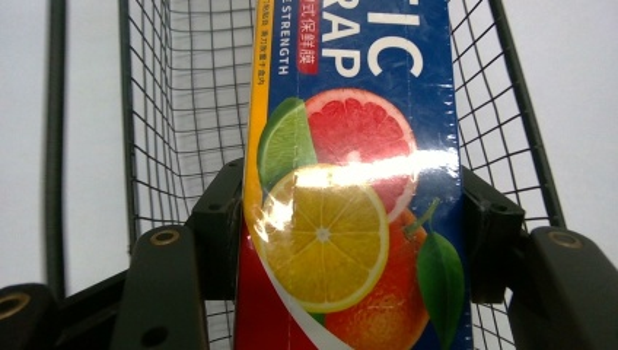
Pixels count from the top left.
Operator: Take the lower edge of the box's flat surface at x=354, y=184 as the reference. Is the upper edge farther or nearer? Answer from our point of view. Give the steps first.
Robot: Normal (right, down, forward): (-0.01, -0.20, -0.98)
Result: farther
